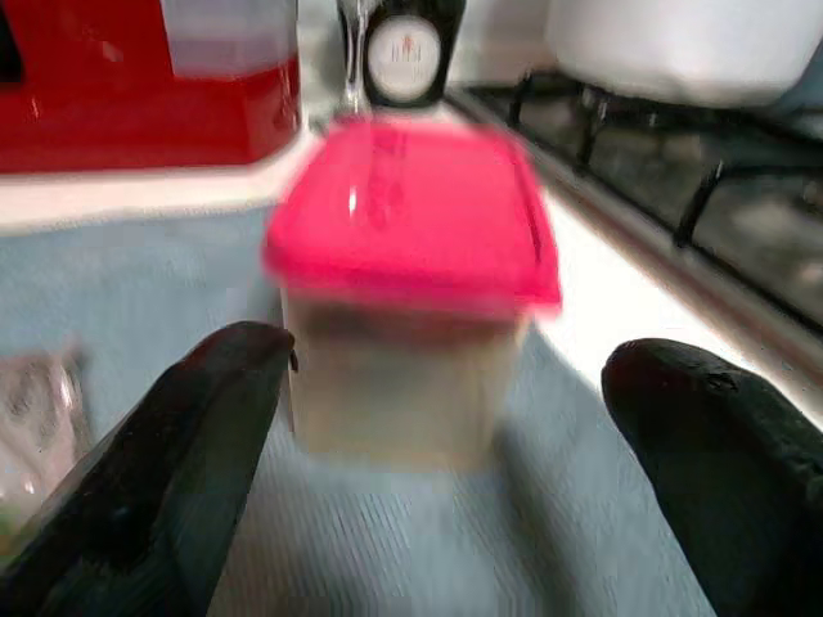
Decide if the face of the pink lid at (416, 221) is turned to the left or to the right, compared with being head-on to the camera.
right
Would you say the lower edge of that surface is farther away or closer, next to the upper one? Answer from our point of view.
closer
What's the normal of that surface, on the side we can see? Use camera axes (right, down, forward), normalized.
[0.11, -0.79, -0.60]
